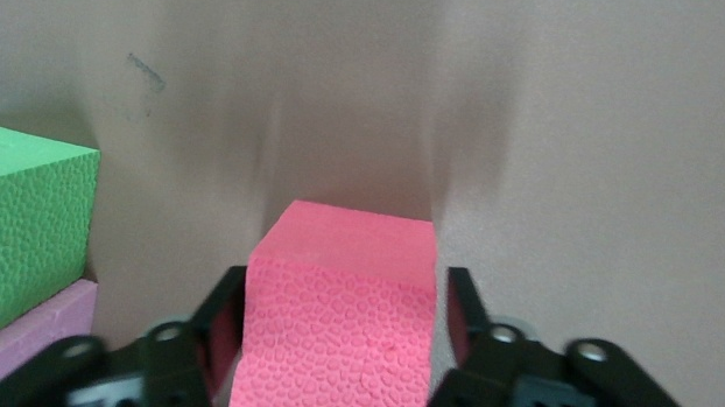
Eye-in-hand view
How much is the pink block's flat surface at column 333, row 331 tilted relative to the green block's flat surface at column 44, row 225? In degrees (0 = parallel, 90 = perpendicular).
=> 89 degrees
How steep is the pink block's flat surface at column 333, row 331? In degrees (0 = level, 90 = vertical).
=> 10 degrees
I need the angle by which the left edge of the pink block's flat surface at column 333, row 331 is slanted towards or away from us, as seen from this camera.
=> away by 7 degrees
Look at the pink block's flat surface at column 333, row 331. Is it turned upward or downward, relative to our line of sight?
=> down
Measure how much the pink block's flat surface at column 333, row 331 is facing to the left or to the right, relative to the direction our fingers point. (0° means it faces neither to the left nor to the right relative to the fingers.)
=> left by 2 degrees
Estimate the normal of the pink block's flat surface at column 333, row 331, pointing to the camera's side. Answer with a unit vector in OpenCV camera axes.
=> x=-0.07, y=0.10, z=-0.99
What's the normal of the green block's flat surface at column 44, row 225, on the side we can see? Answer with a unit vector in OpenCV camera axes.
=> x=0.98, y=0.21, z=-0.02
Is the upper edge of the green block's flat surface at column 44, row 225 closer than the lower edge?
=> yes
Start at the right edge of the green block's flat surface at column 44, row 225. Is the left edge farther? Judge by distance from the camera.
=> no
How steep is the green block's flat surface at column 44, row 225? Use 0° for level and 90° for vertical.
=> 90 degrees
